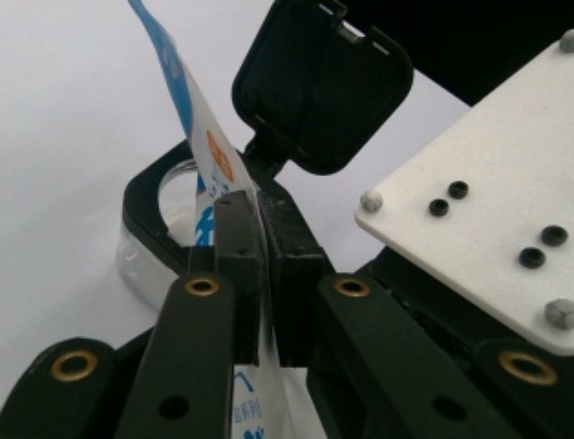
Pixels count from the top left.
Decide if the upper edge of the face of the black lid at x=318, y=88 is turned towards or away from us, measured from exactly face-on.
towards
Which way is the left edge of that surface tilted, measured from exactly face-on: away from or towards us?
away
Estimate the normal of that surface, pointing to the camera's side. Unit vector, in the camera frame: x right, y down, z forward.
[-0.41, 0.49, -0.77]
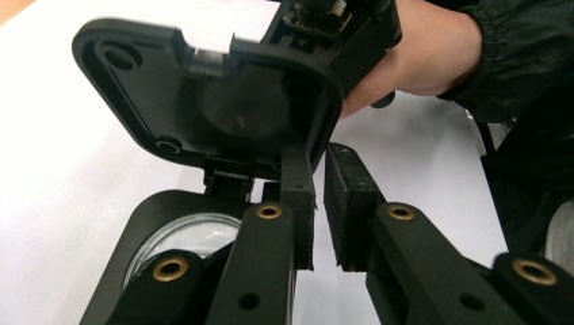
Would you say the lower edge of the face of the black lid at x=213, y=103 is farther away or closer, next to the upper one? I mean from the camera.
farther away
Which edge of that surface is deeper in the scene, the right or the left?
the left edge
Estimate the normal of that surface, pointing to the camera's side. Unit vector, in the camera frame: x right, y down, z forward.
[-0.08, 0.82, -0.56]
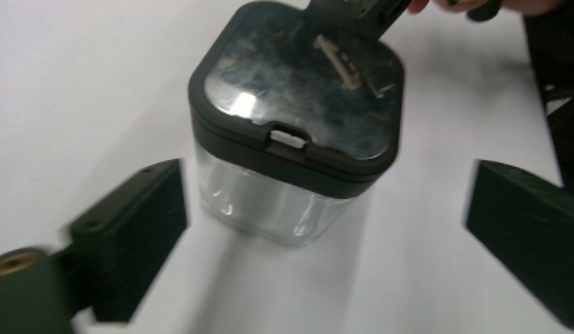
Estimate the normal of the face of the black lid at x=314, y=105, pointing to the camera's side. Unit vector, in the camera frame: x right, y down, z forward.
[0.18, -0.51, -0.84]
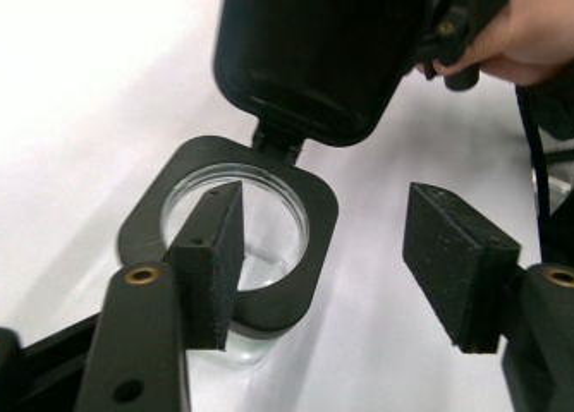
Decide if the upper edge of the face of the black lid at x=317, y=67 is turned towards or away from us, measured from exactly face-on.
towards
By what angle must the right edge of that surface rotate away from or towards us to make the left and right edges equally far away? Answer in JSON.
{"turn": "away", "degrees": 12}
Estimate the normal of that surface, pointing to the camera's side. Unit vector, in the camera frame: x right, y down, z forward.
[-0.26, 0.64, -0.72]
